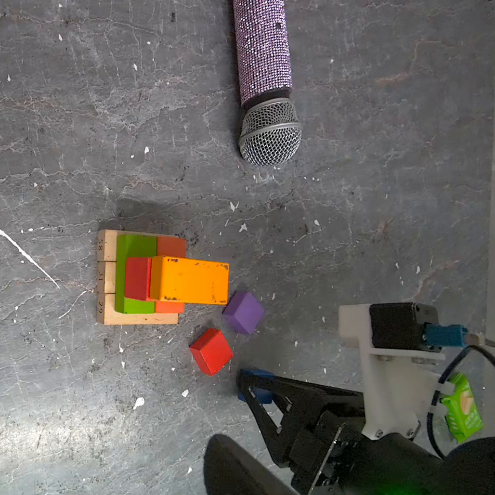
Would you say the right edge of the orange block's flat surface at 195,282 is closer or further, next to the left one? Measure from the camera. further
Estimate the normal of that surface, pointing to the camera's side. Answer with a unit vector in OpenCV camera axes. (0.77, -0.04, -0.64)
